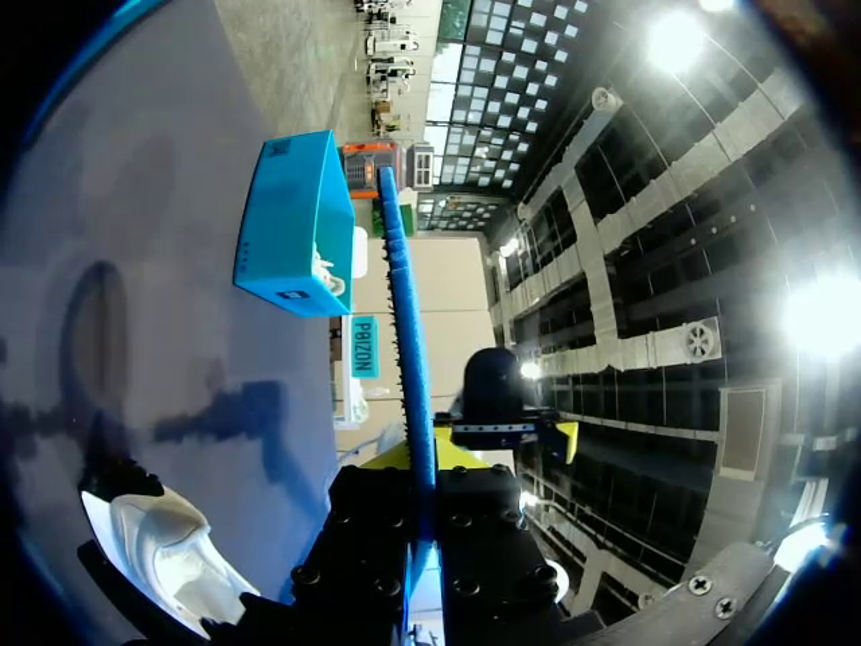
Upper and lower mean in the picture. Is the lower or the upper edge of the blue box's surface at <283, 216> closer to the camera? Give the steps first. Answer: Normal (right, down, forward): x=0.09, y=-0.13, z=-0.99
Result: the lower edge
